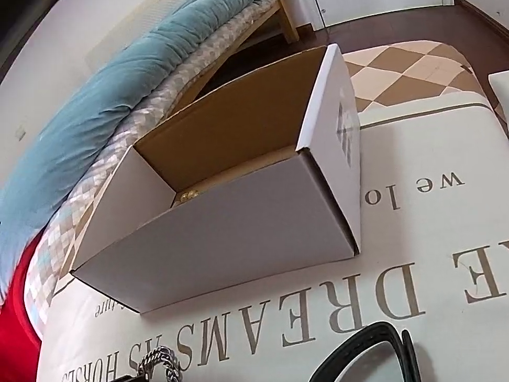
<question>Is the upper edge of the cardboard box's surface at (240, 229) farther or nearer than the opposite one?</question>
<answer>Nearer</answer>
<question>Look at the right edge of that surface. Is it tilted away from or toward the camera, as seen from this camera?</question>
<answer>Toward the camera</answer>
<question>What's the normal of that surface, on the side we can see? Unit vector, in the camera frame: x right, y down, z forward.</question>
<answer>[-0.13, 0.71, -0.69]</answer>
